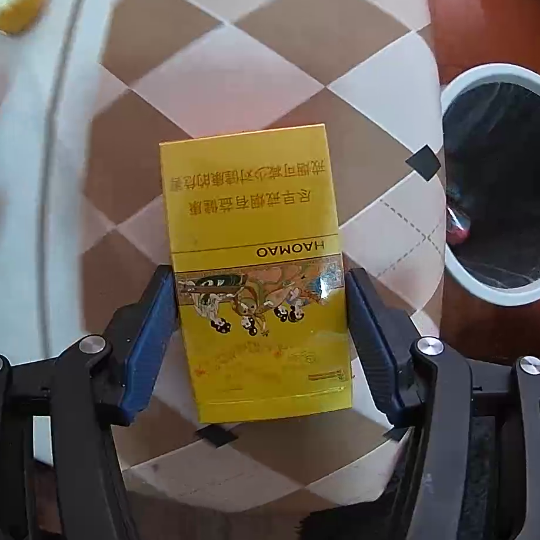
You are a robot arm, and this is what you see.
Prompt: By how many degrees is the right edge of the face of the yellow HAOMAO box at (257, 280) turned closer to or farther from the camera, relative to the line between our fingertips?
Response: 0°

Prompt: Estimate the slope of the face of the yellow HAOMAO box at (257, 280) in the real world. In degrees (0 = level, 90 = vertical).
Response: 4°

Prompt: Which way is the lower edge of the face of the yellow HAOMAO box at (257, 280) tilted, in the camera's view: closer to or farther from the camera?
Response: farther from the camera

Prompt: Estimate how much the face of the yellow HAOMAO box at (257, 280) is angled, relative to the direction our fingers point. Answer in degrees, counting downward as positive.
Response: -19

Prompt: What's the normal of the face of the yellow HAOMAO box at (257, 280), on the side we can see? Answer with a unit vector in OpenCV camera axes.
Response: (0.03, 0.17, -0.99)

